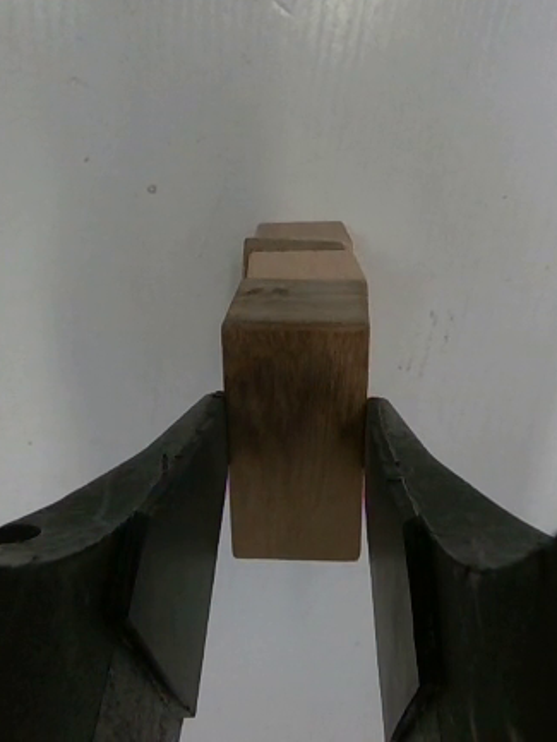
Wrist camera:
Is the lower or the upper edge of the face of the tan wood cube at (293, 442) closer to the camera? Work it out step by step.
Normal (right, down, forward): (-0.03, 0.45, -0.89)
Result: upper
